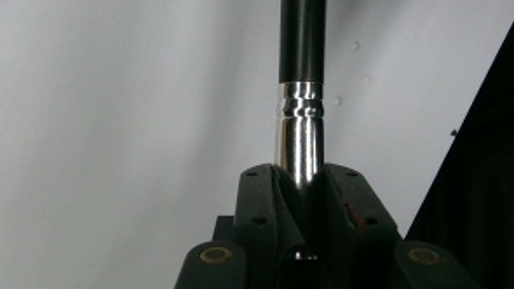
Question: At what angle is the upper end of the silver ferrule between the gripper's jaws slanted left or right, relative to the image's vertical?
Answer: 3 degrees left

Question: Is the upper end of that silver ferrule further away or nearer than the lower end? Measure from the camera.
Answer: nearer

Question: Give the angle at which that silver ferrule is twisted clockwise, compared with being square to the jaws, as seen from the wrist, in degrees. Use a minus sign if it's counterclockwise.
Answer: -4

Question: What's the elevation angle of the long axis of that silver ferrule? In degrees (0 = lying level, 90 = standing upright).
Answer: 0 degrees

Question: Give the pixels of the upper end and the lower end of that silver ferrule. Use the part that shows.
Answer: (298, 82) and (304, 190)

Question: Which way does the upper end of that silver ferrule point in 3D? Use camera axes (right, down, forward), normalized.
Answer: (-0.07, -0.99, -0.15)

